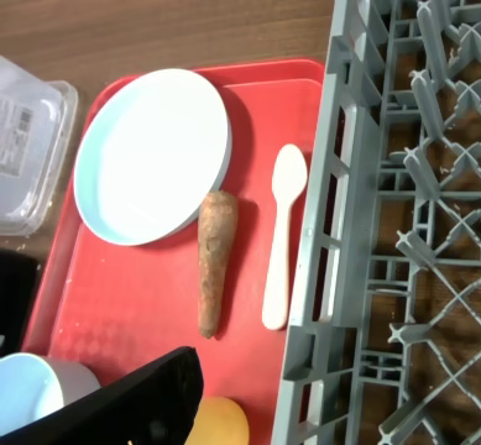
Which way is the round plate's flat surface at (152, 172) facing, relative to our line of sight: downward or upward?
up
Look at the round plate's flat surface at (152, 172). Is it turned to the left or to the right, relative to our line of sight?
left
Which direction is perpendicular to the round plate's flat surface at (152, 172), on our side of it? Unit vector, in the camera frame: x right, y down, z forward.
(-0.58, -0.24, -0.78)
